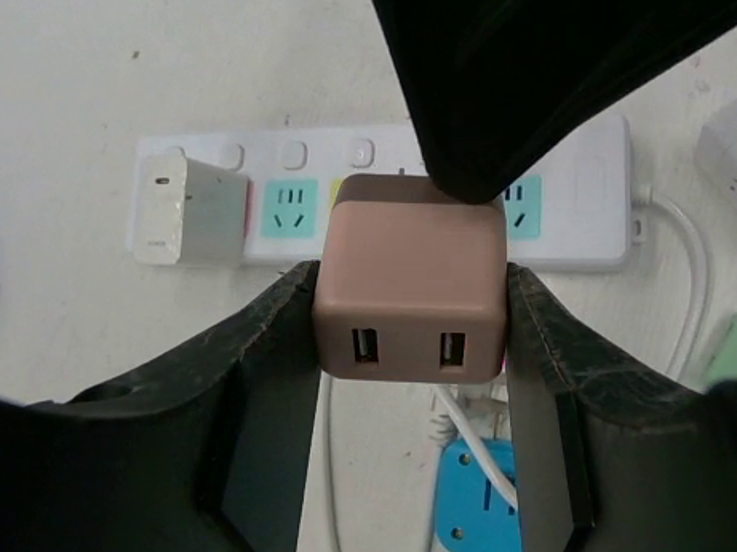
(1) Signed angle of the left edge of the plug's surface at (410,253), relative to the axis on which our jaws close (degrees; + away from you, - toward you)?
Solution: -1
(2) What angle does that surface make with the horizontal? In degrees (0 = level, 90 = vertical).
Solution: 36°
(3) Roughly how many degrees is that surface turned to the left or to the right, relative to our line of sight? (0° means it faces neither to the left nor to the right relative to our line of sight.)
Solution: 2° to the left
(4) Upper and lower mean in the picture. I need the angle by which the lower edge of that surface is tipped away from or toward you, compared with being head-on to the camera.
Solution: 40° toward me
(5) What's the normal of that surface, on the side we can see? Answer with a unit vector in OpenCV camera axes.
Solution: (-0.08, -0.62, -0.78)
